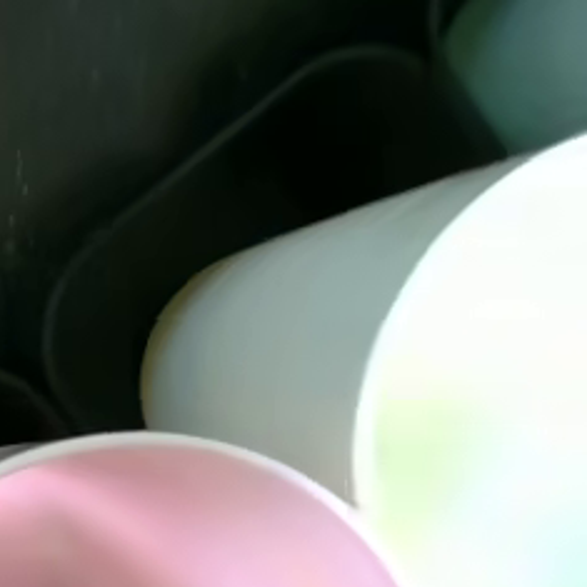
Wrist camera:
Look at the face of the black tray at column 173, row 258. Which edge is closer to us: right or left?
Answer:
left
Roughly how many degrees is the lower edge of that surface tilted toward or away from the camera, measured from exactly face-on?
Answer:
toward by 8 degrees
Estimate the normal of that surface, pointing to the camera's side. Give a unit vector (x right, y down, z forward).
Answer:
(0.58, -0.07, -0.81)
